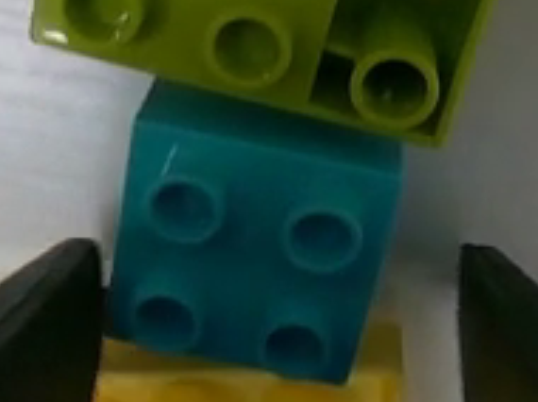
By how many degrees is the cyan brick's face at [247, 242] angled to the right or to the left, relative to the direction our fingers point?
2° left
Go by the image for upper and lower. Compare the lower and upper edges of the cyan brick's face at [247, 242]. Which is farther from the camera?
Lower
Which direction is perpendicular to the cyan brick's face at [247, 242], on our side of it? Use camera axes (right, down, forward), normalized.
x=-0.09, y=0.48, z=-0.87
